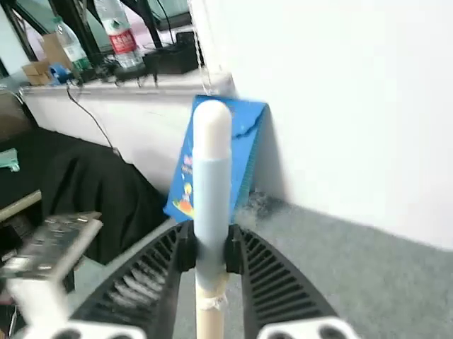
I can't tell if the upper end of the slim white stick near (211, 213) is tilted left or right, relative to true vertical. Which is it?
Right.
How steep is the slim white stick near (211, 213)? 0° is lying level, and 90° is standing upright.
70°.
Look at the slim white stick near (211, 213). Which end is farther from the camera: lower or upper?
The lower end.
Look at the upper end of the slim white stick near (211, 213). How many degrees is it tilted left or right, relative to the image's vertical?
1° right.
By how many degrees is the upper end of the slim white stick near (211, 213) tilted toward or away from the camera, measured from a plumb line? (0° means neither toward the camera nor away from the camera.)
3° toward the camera.
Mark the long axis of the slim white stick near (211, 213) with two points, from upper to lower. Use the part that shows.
(213, 99) and (209, 338)
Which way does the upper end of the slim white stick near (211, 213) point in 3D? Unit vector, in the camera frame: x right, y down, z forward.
x=0.03, y=-0.90, z=-0.44
